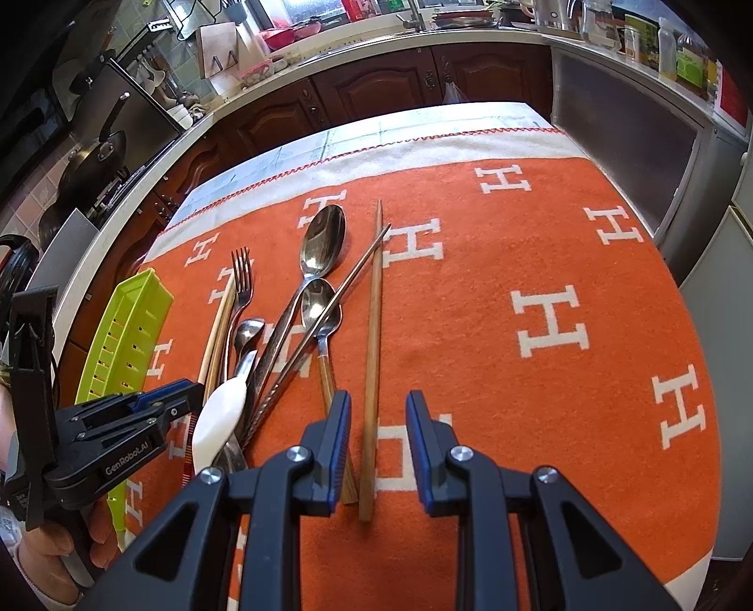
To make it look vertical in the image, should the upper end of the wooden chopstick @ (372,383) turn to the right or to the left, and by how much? Turn it left by 3 deg
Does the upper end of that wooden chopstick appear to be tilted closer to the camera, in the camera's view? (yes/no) No
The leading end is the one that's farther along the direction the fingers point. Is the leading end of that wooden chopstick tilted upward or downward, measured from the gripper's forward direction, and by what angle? Up by 46 deg
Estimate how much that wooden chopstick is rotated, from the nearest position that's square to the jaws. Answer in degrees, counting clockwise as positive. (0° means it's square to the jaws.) 3
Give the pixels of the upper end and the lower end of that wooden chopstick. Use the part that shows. (378,244) and (366,521)
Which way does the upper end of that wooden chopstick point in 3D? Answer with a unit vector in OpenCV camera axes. [0.04, -0.84, 0.55]
